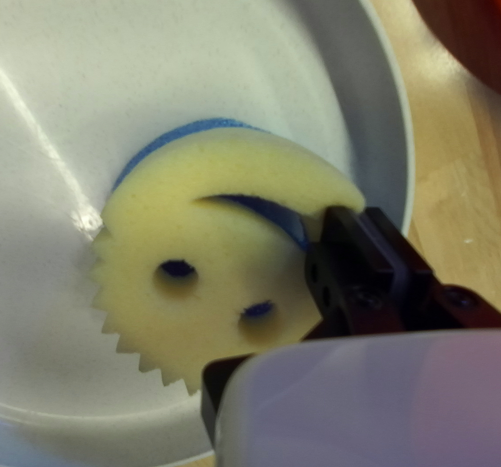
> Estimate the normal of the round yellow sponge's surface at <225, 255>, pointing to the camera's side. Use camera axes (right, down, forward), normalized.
[0.11, 0.45, -0.89]
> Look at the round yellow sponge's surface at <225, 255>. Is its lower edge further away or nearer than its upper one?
further away
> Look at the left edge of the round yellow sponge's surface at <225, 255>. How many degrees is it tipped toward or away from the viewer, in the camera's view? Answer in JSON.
{"direction": "toward", "degrees": 4}
